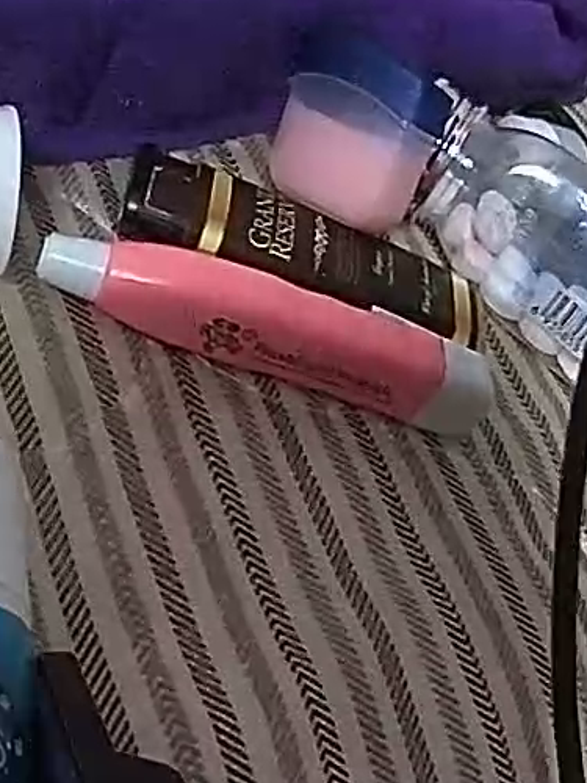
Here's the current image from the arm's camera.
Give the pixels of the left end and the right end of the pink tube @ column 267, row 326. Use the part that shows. column 42, row 251 and column 488, row 409
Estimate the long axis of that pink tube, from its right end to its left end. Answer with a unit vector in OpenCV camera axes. [-0.90, -0.30, -0.30]
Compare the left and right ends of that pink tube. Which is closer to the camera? Left
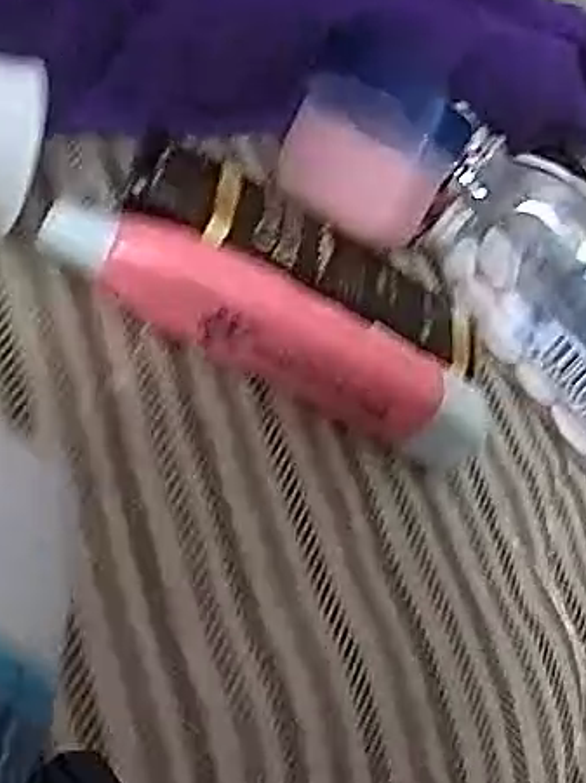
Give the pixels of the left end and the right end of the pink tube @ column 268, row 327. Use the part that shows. column 45, row 216 and column 481, row 450
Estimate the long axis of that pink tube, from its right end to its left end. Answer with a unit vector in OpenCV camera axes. [-0.84, -0.42, -0.34]
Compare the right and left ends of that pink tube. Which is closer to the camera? Left
